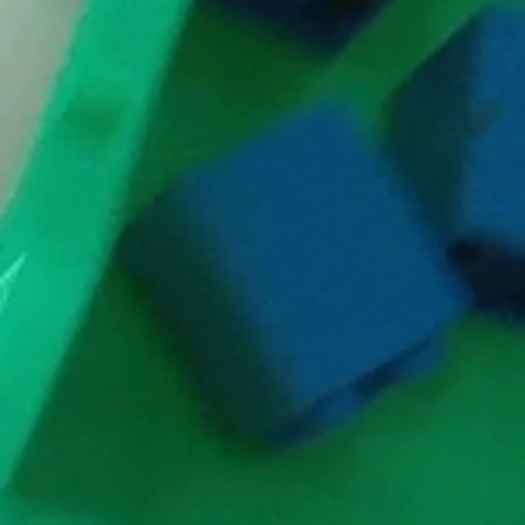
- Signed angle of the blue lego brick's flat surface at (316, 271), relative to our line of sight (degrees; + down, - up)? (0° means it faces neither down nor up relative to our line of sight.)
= -17
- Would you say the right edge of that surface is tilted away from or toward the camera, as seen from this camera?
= away
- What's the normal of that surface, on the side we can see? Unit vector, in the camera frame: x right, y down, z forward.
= [0.33, -0.29, -0.90]
